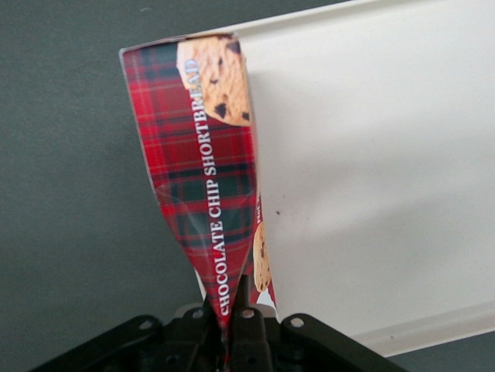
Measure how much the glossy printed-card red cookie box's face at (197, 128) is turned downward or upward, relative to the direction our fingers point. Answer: 5 degrees down
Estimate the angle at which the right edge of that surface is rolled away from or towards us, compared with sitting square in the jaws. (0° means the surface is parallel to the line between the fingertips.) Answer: 0 degrees
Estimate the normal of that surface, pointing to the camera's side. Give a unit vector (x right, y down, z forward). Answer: [0.00, 0.24, -0.97]
